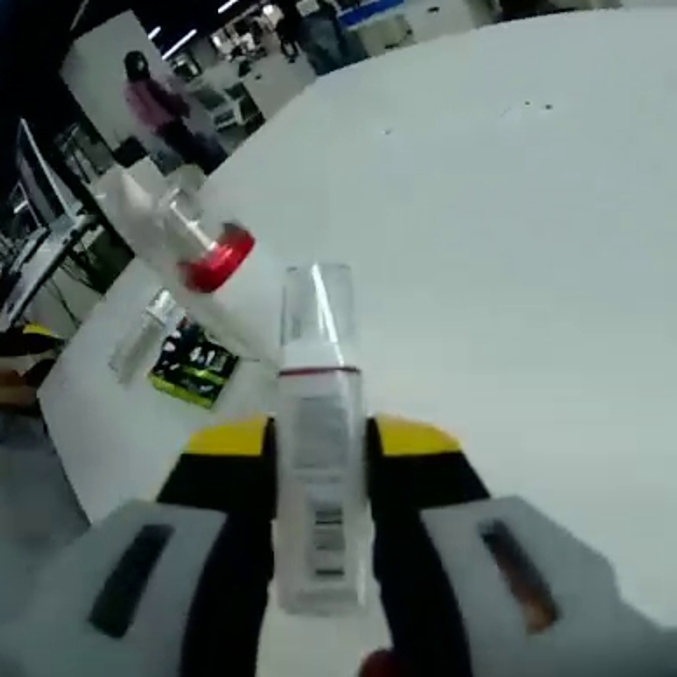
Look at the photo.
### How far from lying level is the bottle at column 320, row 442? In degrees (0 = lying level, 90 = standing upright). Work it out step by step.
Ends: upper column 326, row 264; lower column 314, row 614
Axis, lower to upper (right, down, forward): [0.02, -0.95, 0.32]
Up: [-0.44, -0.55, -0.71]
Result: 17 degrees

